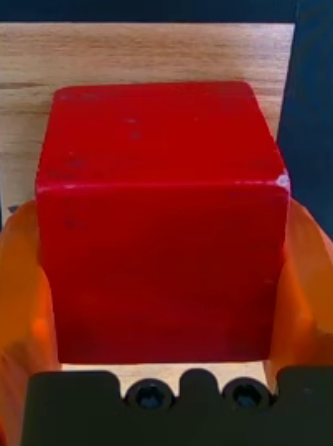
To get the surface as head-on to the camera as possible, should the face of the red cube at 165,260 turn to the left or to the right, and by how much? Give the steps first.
Normal (right, down, forward): x=0.04, y=0.55, z=-0.83
Result: turn it 3 degrees to the left
